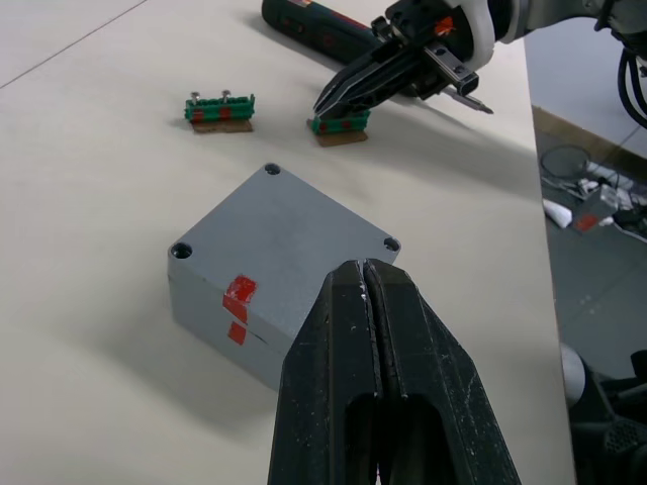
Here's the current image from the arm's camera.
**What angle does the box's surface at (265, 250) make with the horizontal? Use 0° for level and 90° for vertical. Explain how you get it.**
Normal (right, down, forward): (0.28, -0.59, -0.75)
Up: (0.30, -0.59, -0.75)
Result: 1 degree.

